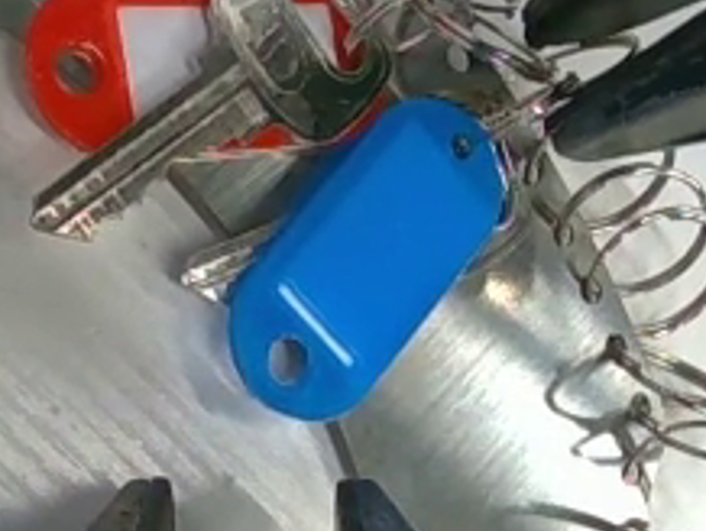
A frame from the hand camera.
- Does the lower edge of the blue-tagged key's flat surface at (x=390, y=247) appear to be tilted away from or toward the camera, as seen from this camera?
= toward the camera
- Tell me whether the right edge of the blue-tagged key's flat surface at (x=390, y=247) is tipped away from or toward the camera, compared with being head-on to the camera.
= away from the camera
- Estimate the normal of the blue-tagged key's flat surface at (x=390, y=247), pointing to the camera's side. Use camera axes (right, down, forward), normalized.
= [0.48, -0.11, -0.87]
